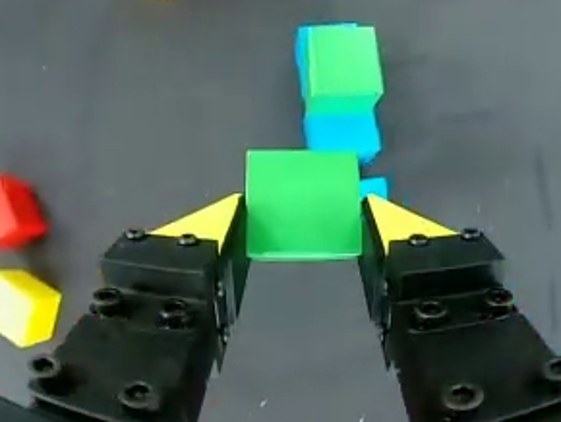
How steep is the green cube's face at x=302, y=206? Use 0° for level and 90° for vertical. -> 4 degrees
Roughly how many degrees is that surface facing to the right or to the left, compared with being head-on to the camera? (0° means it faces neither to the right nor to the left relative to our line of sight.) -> 1 degree left
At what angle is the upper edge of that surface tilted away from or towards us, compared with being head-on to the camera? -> 3 degrees away
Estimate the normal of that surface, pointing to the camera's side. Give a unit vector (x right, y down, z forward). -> x=-0.07, y=-0.04, z=-1.00
